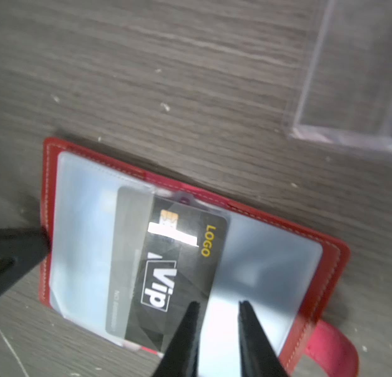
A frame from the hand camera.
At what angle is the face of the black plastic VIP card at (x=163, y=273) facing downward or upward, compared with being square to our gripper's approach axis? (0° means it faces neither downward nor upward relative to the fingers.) upward by 15 degrees
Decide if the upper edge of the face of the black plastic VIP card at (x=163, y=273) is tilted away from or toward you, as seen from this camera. toward me
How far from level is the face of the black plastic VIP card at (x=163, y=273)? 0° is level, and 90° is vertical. 2 degrees
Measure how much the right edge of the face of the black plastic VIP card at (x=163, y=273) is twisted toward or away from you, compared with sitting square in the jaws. toward me by 10 degrees
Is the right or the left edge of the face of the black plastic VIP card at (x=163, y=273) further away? the left edge
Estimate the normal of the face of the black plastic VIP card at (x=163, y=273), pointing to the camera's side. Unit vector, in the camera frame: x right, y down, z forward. (-0.28, 0.20, -0.94)
